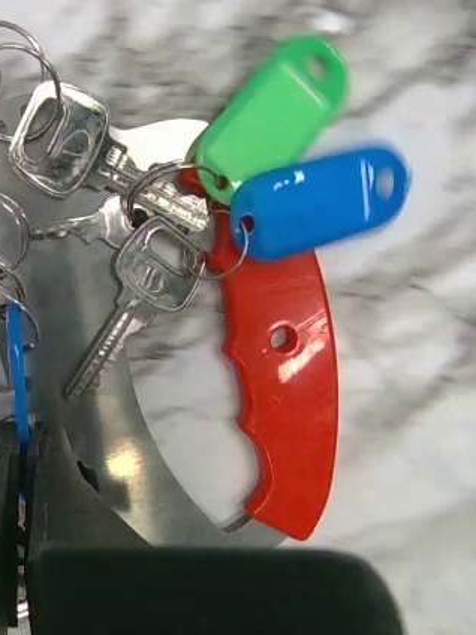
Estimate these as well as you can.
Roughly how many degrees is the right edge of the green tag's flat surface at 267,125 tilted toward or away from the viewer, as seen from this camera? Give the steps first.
Normal (right, down, forward): [0.34, 0.05, -0.94]
Result: 22 deg away

